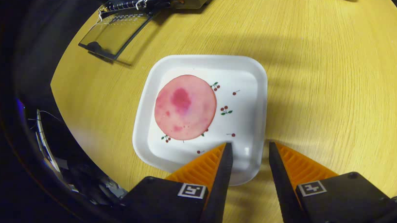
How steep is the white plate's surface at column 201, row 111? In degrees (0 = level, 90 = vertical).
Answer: 0 degrees
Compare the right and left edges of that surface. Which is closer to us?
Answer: Right
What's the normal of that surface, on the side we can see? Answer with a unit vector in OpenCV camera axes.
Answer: (-0.38, -0.15, -0.92)
